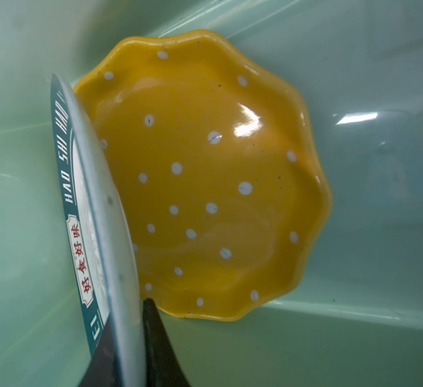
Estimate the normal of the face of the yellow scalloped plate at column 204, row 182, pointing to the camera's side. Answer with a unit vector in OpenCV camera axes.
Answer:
x=-0.18, y=0.34, z=-0.92
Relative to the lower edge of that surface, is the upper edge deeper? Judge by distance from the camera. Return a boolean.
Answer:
False
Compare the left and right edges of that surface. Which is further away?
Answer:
The left edge.
